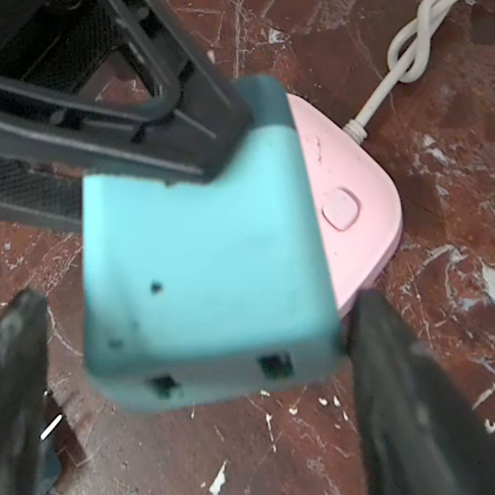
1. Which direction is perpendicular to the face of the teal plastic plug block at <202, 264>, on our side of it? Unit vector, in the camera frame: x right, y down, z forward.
(-0.12, -0.28, -0.95)
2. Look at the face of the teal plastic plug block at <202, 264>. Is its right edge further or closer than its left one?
Closer.
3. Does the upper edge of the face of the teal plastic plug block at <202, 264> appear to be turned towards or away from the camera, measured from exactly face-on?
Away.
